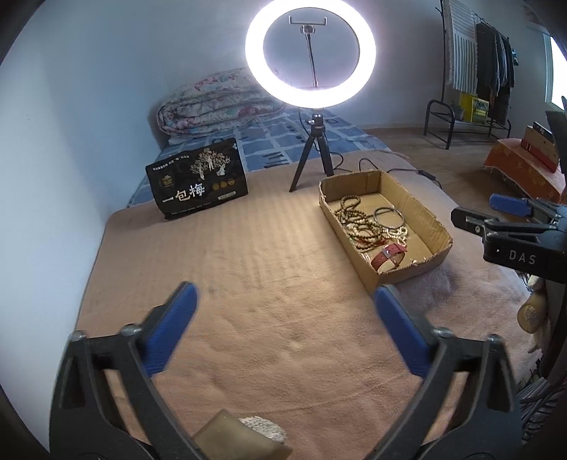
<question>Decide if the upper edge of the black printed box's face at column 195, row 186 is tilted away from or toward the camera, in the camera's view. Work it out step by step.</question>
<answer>Normal (right, down, forward): x=0.33, y=0.39, z=-0.86
Result: toward</answer>
